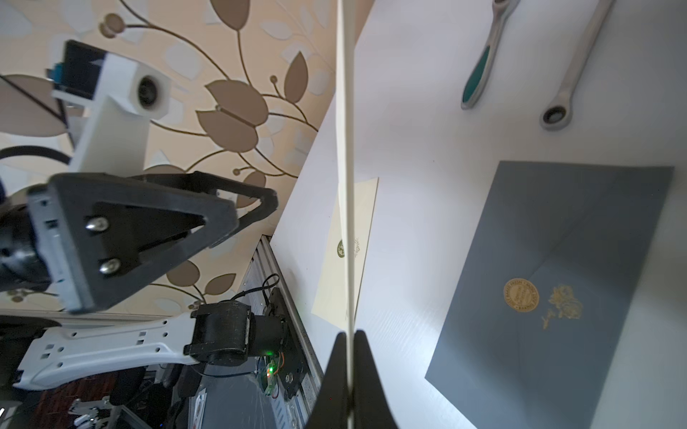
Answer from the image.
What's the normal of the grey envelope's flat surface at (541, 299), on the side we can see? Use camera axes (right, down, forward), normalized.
(-0.77, -0.28, -0.57)

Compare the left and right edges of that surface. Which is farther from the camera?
left

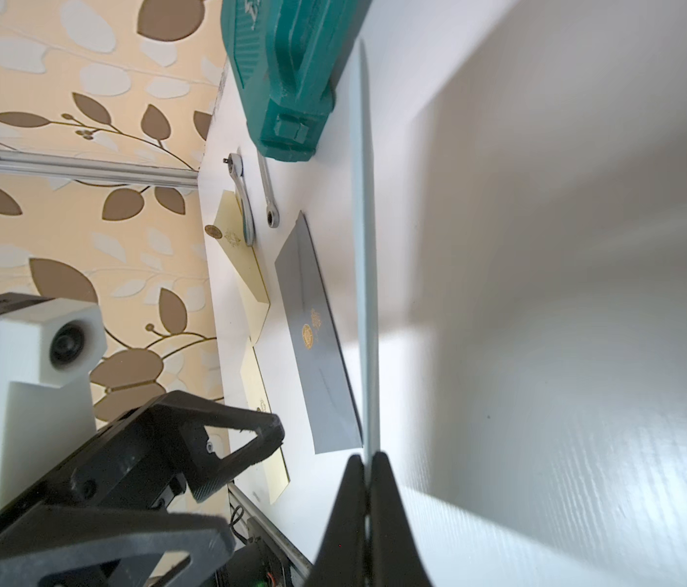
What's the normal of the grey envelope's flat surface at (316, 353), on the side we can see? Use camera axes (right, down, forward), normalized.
(-0.86, 0.10, -0.51)

